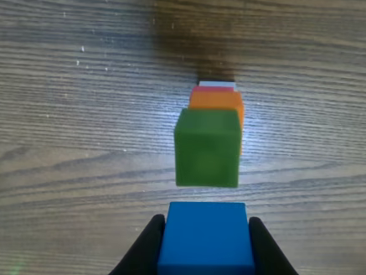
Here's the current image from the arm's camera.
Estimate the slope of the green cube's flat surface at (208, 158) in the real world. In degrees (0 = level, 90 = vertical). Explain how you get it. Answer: Normal (right, down, forward): [-0.11, 0.33, -0.94]
Up: [-0.11, 0.39, -0.92]
Result: 3 degrees
